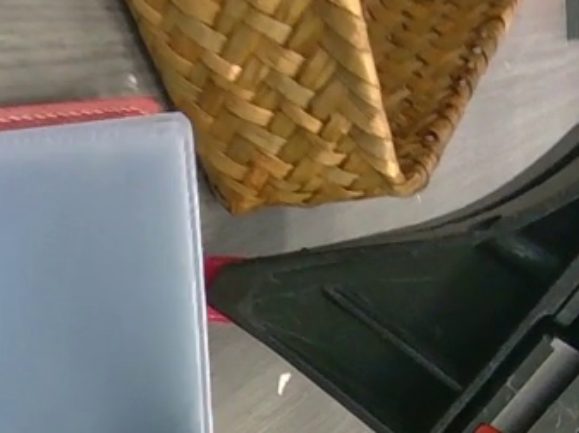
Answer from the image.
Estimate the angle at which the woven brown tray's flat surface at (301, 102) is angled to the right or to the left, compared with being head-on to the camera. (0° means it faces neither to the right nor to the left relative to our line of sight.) To the left by 18 degrees
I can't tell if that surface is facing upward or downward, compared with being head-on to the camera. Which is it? Downward
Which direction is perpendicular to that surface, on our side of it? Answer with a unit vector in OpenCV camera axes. [-0.27, 0.65, -0.71]
